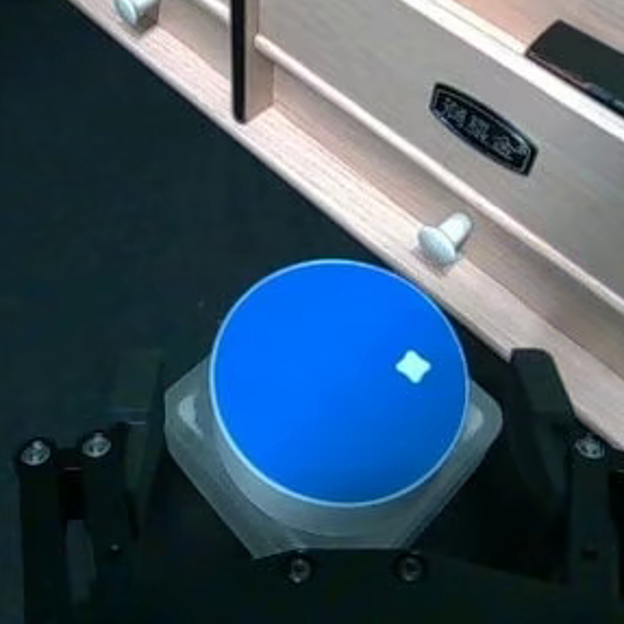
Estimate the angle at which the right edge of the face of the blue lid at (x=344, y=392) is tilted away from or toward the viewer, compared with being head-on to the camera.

4° away from the viewer

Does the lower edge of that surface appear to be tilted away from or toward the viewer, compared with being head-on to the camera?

Toward the viewer

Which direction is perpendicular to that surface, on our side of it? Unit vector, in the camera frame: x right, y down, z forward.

[0.04, -0.49, -0.87]

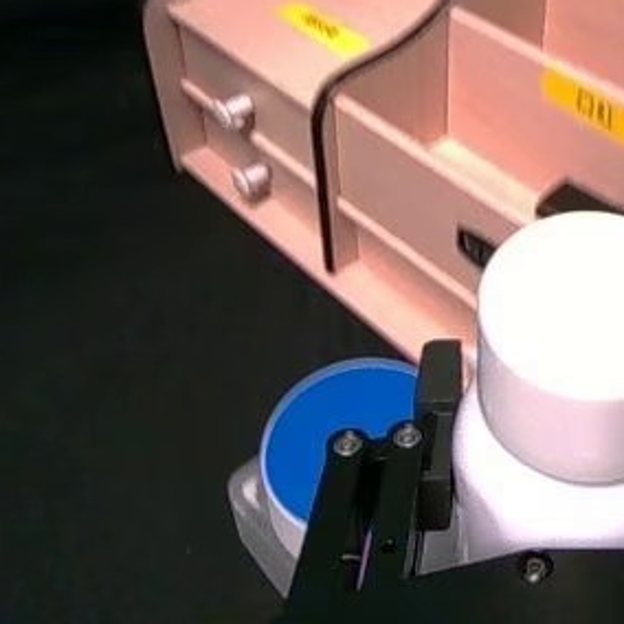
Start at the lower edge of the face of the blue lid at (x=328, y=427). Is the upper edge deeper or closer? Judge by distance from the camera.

Deeper

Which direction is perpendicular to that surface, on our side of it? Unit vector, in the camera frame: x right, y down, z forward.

[-0.12, -0.68, -0.72]

